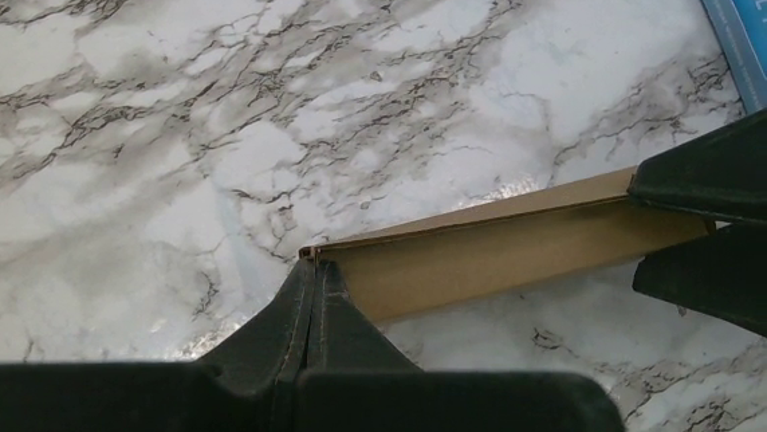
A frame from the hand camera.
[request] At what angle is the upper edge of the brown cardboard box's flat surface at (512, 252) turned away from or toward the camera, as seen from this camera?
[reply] 1 deg away from the camera
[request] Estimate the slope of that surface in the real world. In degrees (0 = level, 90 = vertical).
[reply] 12 deg
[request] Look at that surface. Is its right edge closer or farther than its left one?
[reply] farther
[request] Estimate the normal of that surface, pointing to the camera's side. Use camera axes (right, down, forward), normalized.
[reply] x=0.17, y=-0.09, z=-0.98
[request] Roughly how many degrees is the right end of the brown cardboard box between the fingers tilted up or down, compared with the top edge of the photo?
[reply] 13 deg up
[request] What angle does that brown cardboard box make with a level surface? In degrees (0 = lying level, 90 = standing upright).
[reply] 1 deg
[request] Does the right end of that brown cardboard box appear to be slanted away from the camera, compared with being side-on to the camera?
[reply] yes
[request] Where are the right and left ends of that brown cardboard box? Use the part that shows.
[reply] (703, 200) and (309, 294)
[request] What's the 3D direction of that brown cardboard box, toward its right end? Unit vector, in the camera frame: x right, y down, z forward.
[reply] x=0.96, y=-0.22, z=0.18
